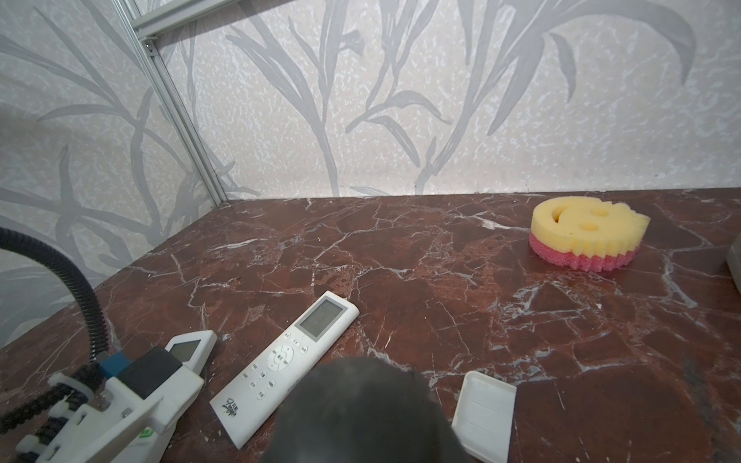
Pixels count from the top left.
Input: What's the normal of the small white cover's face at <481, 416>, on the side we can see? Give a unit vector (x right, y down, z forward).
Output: x=-0.05, y=-0.73, z=-0.69
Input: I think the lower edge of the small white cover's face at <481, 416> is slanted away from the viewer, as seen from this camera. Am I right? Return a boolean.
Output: False
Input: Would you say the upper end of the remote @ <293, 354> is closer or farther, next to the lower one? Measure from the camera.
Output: Farther
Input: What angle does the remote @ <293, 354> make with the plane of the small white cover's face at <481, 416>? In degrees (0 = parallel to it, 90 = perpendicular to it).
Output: 6°
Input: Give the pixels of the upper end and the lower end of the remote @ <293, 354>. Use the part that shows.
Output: <347, 296> and <223, 428>
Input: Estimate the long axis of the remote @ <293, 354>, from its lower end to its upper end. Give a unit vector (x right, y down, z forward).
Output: x=0.59, y=-0.50, z=0.63
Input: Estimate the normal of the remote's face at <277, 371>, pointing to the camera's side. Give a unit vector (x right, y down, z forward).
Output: x=-0.16, y=-0.84, z=-0.52
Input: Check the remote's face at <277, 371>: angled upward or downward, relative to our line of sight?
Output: Upward
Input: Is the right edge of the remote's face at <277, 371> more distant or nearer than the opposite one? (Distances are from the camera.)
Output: Nearer
